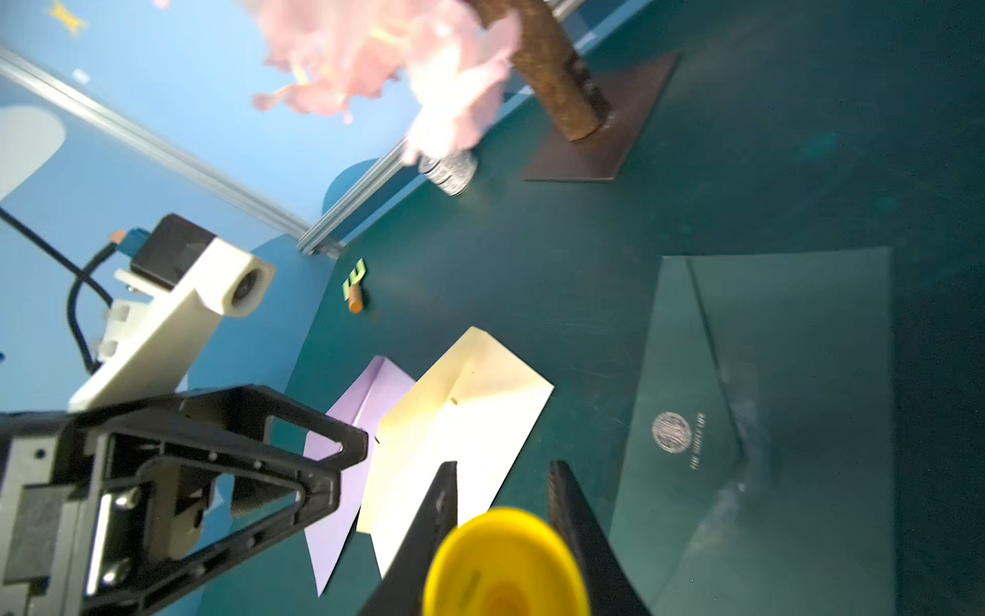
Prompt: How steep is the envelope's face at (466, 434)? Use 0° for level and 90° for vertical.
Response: 1 degree.

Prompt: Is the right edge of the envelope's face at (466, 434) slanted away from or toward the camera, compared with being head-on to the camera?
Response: Toward the camera.

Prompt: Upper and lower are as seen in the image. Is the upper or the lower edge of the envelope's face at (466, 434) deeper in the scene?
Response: The upper edge.

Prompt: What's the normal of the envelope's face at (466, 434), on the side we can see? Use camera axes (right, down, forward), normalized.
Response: x=-0.67, y=-0.42, z=-0.61

